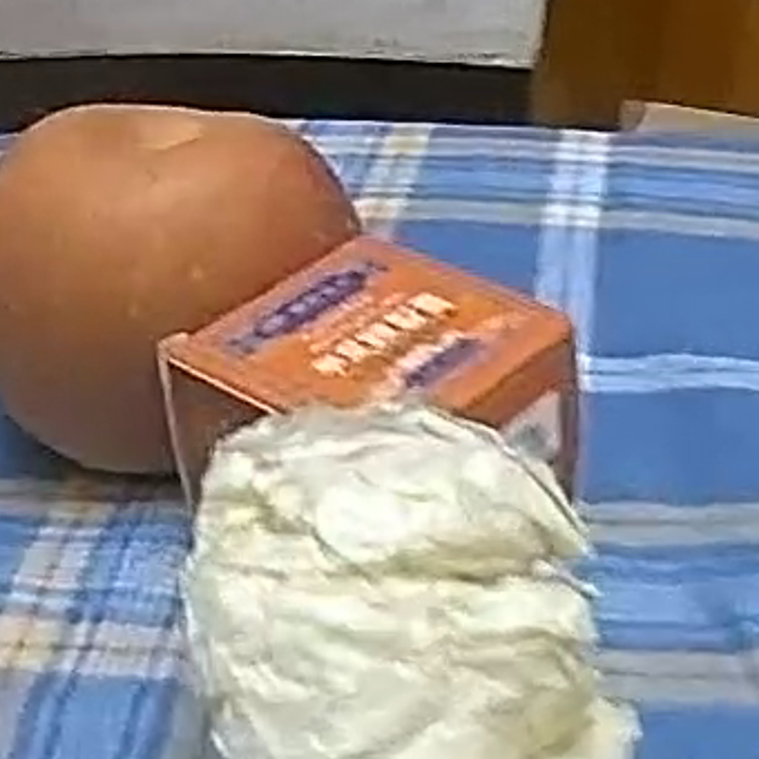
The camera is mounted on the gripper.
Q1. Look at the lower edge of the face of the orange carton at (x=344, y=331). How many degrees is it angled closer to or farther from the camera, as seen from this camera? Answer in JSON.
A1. {"direction": "closer", "degrees": 58}

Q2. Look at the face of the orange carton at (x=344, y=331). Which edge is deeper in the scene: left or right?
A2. Left.

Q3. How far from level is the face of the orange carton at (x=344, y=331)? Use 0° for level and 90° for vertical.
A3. 1 degree.

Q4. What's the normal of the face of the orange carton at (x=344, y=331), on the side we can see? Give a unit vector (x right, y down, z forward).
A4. (-0.09, -0.82, -0.56)

